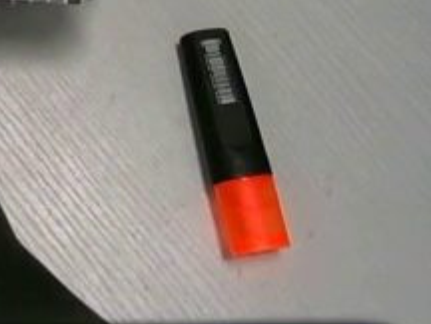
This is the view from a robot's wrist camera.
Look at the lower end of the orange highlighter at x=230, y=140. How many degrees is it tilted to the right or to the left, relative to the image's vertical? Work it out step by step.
Ends: lower x=259, y=253; upper x=202, y=30
Result: 14 degrees to the right

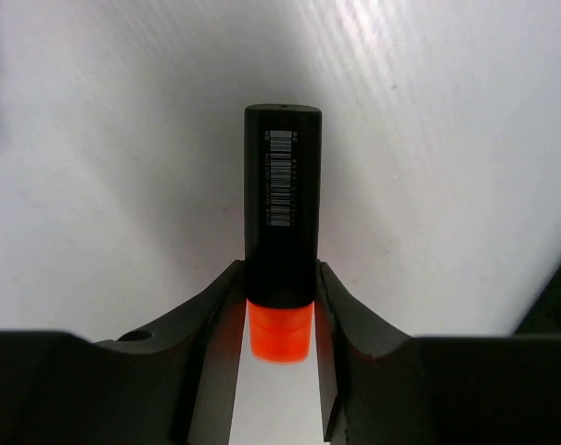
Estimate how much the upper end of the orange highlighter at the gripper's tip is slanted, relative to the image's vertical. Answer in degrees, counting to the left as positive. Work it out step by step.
Ends: upper x=279, y=105; lower x=280, y=363
Result: 0

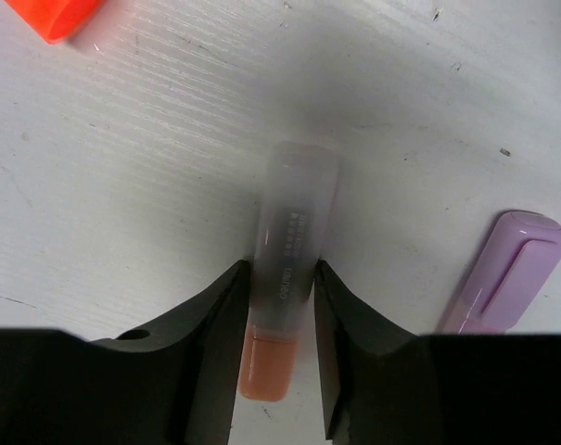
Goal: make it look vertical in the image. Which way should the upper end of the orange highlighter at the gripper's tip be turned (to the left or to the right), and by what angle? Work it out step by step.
Ends: upper x=307, y=144; lower x=259, y=400
Result: turn it 11 degrees to the left

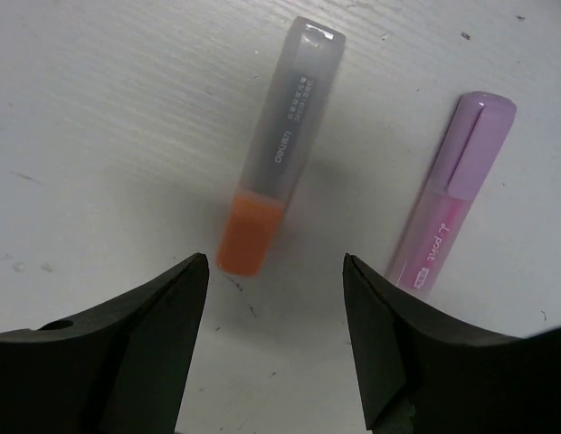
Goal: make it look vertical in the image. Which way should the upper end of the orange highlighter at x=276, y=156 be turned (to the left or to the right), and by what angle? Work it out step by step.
Ends: upper x=321, y=25; lower x=235, y=274
Result: turn it 19 degrees to the left

